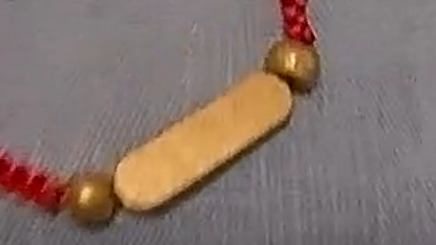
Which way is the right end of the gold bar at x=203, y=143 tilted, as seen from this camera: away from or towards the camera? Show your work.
Ends: right x=288, y=85; left x=117, y=198
Axis, left to right (right, down, forward): (0.80, -0.56, 0.23)
Result: Away.

